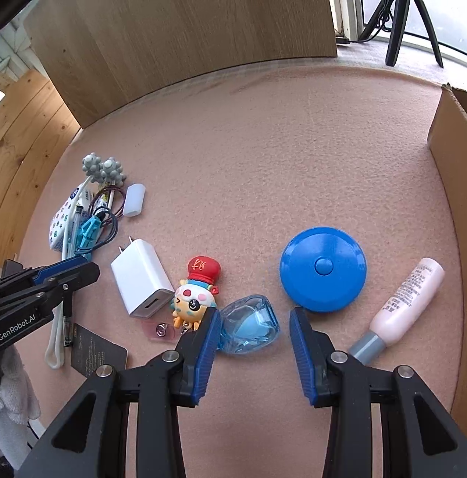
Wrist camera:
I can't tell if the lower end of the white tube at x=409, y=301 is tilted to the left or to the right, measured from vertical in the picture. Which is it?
To the left.
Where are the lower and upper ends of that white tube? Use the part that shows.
x=378, y=337 and x=437, y=262
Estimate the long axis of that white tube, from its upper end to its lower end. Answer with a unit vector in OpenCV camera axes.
[-0.72, 0.69, 0.02]
